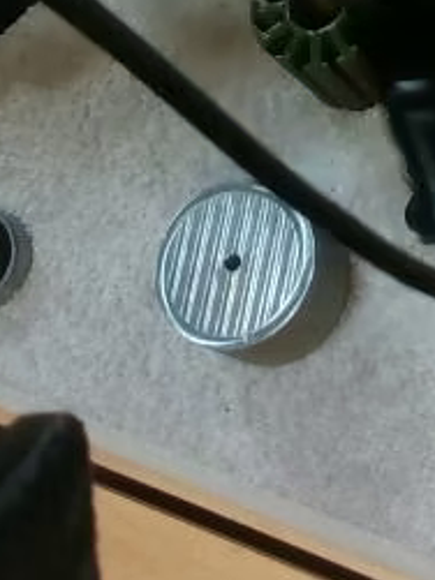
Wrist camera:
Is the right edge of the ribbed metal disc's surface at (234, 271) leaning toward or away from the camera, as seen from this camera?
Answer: Toward.
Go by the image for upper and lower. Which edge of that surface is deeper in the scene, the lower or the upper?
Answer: Upper.
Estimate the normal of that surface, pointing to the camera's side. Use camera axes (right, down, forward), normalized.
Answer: [-0.41, -0.18, -0.89]
